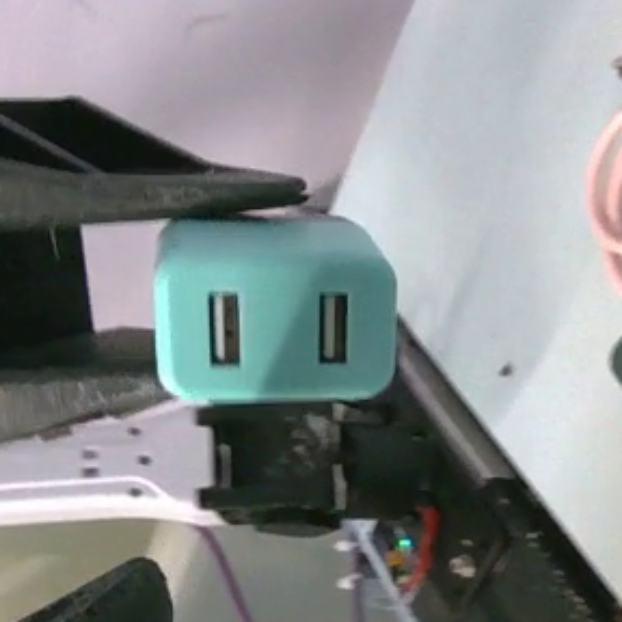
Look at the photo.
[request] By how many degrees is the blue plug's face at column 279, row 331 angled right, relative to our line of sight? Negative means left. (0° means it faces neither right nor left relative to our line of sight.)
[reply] 2
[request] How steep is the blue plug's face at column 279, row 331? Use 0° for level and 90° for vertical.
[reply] 68°
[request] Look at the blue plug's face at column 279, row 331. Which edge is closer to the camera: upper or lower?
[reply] the upper edge
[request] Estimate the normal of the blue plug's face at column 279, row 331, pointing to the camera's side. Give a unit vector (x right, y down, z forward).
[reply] x=0.06, y=0.15, z=-0.99
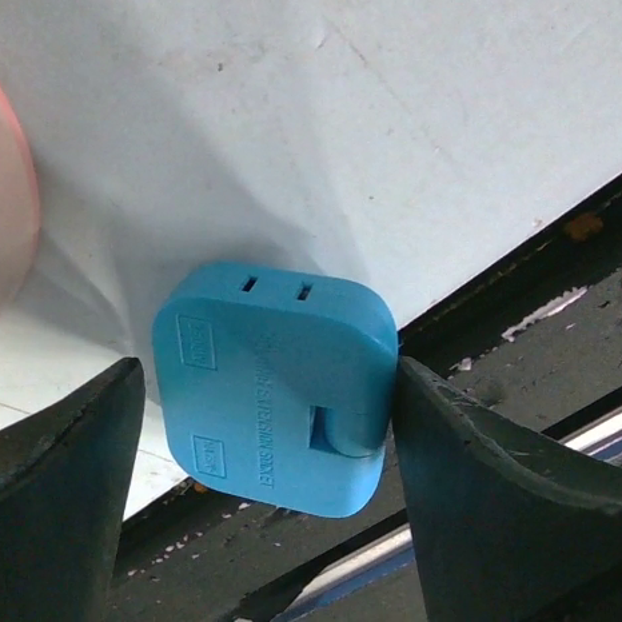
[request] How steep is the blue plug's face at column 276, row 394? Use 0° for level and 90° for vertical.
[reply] 15°
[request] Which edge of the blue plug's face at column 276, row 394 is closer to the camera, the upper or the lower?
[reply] the upper edge
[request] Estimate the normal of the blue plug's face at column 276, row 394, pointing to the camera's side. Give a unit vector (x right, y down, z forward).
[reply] x=-0.20, y=0.49, z=-0.85
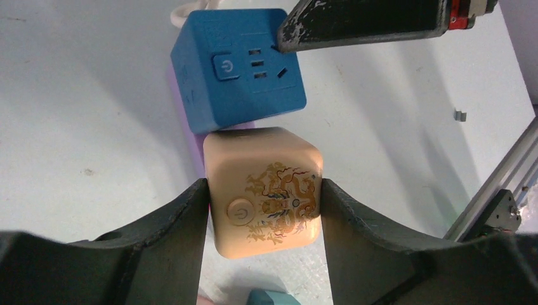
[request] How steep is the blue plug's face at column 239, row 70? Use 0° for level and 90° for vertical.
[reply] 4°
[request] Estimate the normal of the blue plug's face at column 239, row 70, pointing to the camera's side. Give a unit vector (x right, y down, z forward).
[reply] x=0.36, y=-0.02, z=-0.93
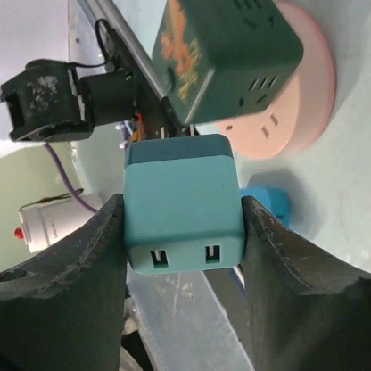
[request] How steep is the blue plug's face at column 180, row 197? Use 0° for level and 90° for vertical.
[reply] 76°
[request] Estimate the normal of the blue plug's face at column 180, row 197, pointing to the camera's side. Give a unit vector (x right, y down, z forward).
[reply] x=-0.03, y=-0.52, z=-0.85
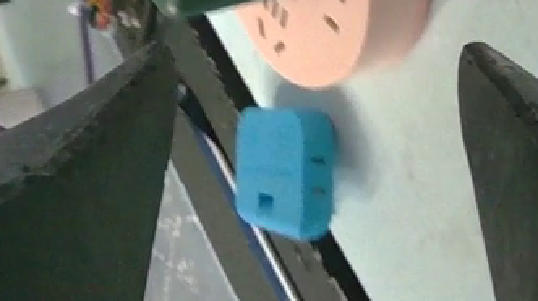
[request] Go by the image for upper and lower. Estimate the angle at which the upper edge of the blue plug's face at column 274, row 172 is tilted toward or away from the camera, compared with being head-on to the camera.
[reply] toward the camera by 6°
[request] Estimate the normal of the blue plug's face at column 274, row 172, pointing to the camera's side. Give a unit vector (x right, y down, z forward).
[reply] x=-0.86, y=0.04, z=-0.50
